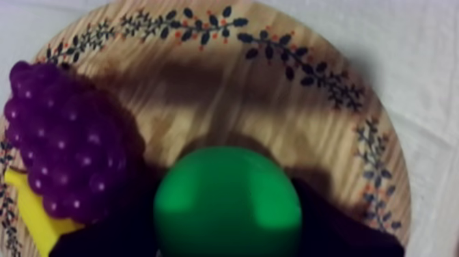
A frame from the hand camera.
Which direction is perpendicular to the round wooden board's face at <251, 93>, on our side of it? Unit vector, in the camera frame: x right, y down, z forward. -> [-0.13, 0.04, -0.99]
